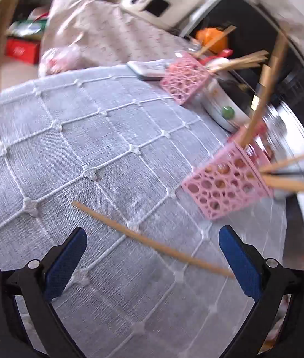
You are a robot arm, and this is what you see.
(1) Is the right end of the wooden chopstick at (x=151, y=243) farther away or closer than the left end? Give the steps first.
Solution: Ends: right (x=234, y=275); left (x=72, y=201)
Axis, left to right (right, down, forward): [0.82, 0.52, 0.24]
Result: farther away
